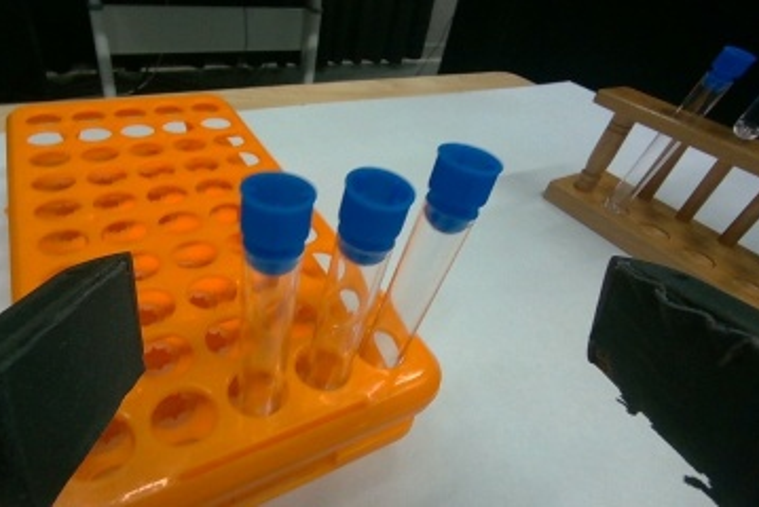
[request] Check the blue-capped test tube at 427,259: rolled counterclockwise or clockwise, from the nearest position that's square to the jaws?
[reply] Clockwise.
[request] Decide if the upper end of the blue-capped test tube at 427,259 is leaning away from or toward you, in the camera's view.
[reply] Toward me.
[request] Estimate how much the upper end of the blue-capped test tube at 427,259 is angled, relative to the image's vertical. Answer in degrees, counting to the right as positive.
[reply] 26
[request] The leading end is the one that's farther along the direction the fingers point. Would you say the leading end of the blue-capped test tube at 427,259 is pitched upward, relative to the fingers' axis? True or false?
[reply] False.
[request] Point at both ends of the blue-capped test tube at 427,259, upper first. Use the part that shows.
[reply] 479,149 and 376,365
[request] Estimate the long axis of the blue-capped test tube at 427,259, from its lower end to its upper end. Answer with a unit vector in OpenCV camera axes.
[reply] [0.30, -0.76, -0.58]
